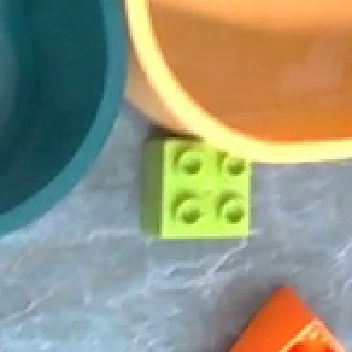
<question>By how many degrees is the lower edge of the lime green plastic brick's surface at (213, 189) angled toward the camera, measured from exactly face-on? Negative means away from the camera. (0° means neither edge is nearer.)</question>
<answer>-3</answer>
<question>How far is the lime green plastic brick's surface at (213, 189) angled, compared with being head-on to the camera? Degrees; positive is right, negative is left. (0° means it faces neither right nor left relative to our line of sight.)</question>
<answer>24</answer>
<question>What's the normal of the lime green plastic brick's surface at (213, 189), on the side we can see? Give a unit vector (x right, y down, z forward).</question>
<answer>[0.37, 0.03, -0.93]</answer>
